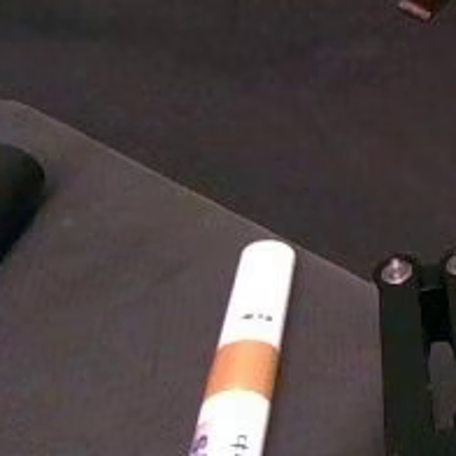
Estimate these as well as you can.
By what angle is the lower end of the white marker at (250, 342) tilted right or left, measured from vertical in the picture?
left by 12°
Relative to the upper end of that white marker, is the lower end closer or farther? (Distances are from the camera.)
closer
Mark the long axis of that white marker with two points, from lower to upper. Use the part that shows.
(227, 455) and (271, 240)
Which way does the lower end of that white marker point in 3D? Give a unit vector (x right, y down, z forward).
x=-0.13, y=0.69, z=-0.71
